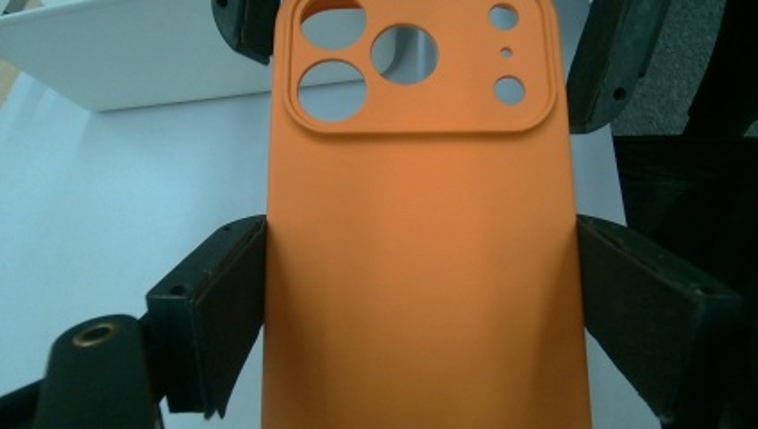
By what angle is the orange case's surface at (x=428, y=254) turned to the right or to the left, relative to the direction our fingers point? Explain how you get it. Normal (right, down, forward): x=0.00, y=-0.13, z=-0.99
Fingers: x=0.00, y=-0.30, z=0.95
Result: 0 degrees
